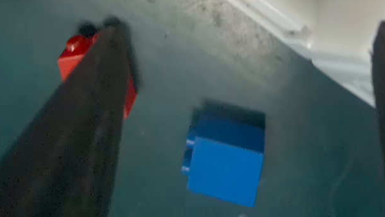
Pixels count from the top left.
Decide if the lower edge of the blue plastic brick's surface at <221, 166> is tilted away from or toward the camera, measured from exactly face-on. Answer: away
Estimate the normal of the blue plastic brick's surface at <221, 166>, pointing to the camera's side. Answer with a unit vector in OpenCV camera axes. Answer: x=-0.16, y=0.67, z=-0.73
